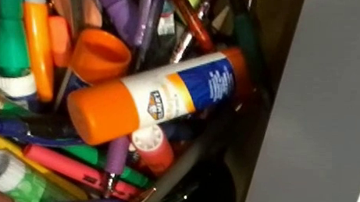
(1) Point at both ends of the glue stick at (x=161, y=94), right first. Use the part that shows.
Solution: (x=246, y=66) and (x=73, y=124)
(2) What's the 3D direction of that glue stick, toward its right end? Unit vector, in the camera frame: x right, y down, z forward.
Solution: x=0.85, y=-0.32, z=0.42
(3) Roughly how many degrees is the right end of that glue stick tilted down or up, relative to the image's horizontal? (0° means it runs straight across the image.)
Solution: up by 19°
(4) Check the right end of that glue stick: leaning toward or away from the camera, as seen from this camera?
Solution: away from the camera
